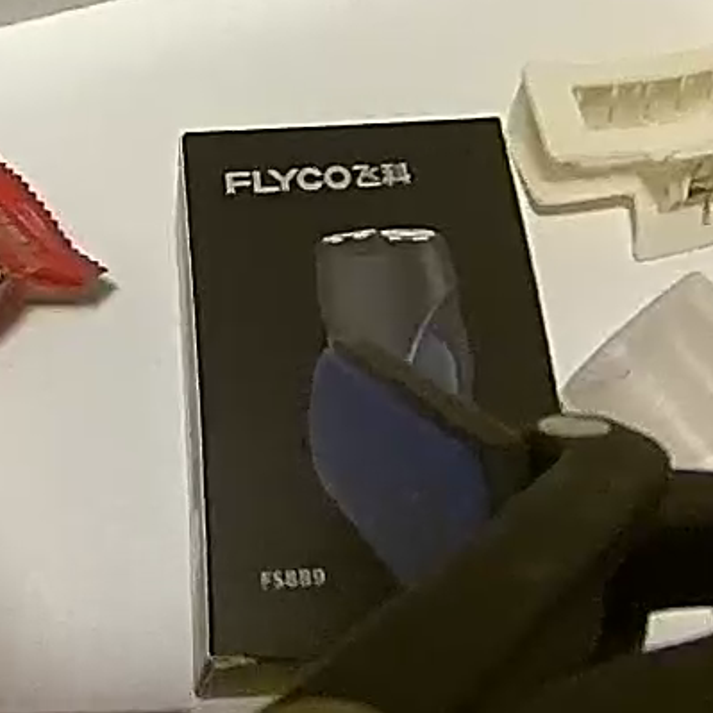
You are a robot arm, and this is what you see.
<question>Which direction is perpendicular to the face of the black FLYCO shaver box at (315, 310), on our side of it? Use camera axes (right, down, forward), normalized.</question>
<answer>x=0.16, y=-0.43, z=-0.89</answer>
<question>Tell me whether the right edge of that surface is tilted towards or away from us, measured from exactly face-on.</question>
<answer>Away.</answer>
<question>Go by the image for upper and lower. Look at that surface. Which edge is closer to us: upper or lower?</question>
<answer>Lower.</answer>
